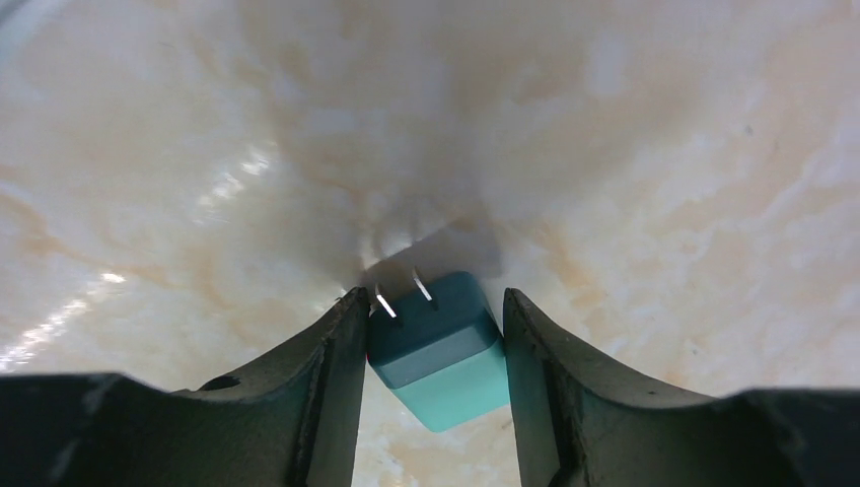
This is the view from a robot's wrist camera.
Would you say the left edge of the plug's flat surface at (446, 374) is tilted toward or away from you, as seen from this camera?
toward
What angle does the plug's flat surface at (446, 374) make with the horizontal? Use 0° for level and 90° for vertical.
2°
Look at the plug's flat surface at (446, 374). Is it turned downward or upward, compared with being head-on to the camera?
down
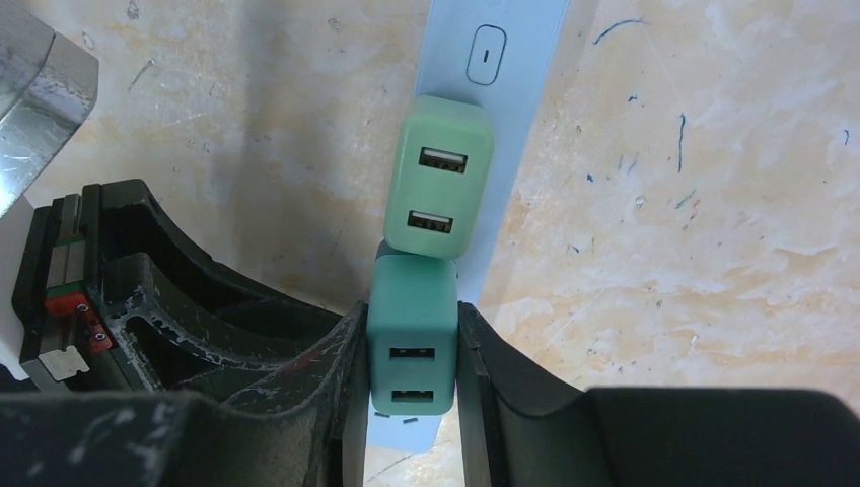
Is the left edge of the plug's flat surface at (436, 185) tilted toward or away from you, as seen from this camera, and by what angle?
toward by 2°
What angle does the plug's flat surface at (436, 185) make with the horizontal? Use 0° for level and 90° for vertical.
5°
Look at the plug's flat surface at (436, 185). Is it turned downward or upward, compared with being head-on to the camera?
down
